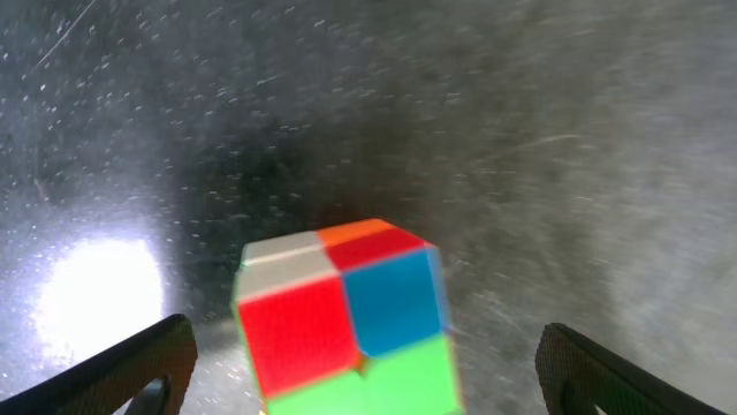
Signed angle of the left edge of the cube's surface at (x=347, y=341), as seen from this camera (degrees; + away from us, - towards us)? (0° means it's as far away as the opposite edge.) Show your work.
Normal (right, down, forward): [0.30, 0.06, -0.95]
Result: -16

